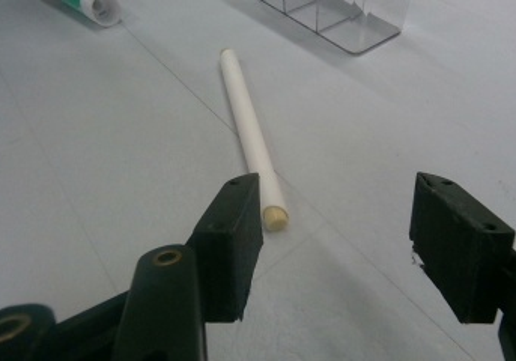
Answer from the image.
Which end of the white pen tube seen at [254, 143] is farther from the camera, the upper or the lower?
The upper end.
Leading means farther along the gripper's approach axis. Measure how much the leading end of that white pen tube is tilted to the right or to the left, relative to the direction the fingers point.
22 deg to the left.
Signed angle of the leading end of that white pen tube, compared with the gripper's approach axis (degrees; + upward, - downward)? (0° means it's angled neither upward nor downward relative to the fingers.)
33
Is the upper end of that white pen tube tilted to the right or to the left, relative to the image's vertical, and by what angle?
19 deg to the left.
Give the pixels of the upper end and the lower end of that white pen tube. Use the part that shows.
[223, 50] and [282, 228]
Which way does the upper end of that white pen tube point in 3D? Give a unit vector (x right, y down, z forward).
x=-0.23, y=-0.74, z=0.63
